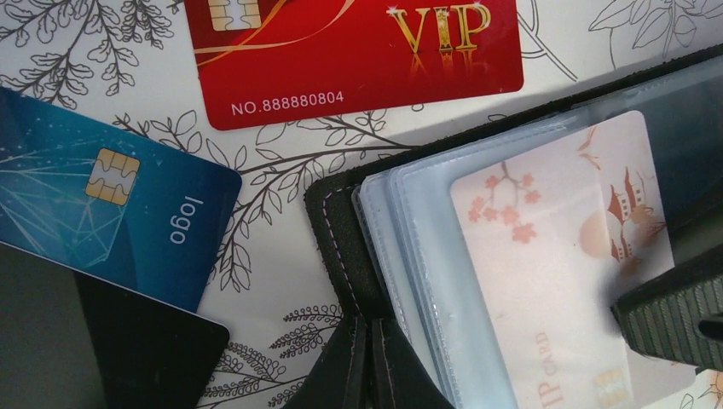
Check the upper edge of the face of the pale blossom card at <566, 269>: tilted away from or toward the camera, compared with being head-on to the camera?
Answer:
toward the camera
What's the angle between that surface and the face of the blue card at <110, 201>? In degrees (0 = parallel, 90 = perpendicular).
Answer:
2°
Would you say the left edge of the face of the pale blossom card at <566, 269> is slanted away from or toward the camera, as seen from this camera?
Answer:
toward the camera
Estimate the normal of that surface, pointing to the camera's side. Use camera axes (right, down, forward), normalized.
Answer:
(0.21, 0.08, -0.97)
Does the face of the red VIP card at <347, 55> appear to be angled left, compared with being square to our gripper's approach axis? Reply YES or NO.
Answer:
NO
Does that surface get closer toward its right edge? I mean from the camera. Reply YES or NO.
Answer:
NO
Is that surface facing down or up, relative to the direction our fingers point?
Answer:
up
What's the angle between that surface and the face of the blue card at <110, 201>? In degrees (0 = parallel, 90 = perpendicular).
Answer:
0°
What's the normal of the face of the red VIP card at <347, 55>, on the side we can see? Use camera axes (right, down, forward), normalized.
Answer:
(0.24, 0.08, -0.97)
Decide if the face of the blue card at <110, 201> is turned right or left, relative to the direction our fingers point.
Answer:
right
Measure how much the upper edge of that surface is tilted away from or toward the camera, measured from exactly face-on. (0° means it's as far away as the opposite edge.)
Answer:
toward the camera by 5°
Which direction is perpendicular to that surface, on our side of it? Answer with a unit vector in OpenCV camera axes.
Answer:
(0.24, 0.09, -0.97)
